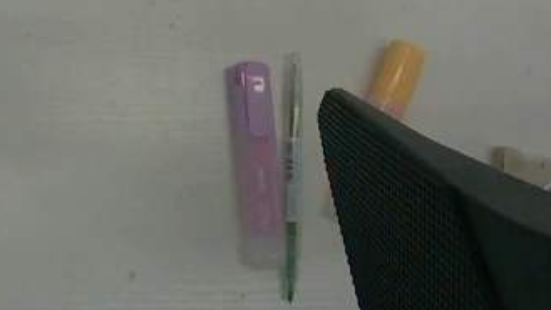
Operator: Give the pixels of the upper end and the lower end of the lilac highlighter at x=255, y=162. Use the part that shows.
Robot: x=247, y=62 and x=265, y=267
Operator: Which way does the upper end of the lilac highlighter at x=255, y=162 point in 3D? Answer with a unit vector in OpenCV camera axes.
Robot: (-0.08, -1.00, 0.02)
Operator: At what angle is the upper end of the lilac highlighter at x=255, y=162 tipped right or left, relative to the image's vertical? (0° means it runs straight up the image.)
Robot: 5° left
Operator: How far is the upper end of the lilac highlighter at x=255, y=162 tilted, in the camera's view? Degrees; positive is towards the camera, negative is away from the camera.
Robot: 0
